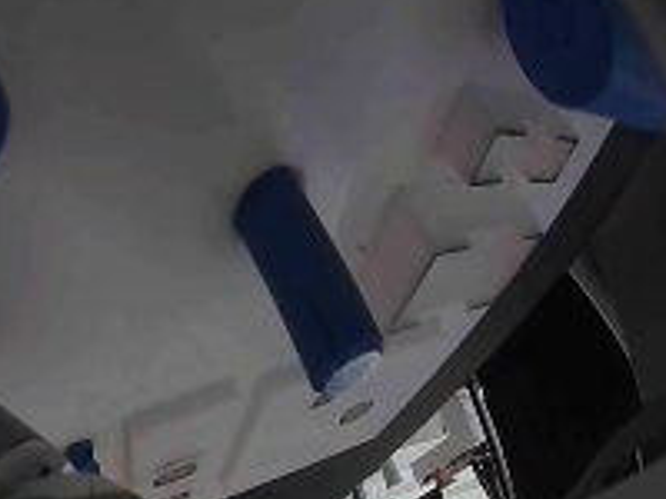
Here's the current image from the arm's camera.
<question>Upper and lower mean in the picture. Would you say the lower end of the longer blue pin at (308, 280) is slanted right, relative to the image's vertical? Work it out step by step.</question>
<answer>Ends: lower (354, 384); upper (254, 182)
Result: yes</answer>
